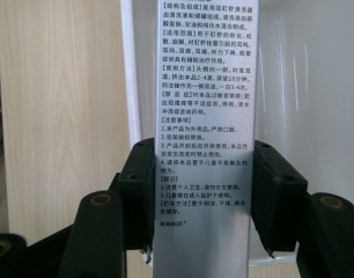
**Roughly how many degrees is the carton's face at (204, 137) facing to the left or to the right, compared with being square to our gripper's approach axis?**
right by 3°

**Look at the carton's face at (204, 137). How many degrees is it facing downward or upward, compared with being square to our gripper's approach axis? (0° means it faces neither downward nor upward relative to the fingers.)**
up by 15°

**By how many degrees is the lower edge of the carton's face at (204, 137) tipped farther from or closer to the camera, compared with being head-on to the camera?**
farther by 3°

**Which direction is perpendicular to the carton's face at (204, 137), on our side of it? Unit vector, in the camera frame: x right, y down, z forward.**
(0.07, 0.06, -1.00)

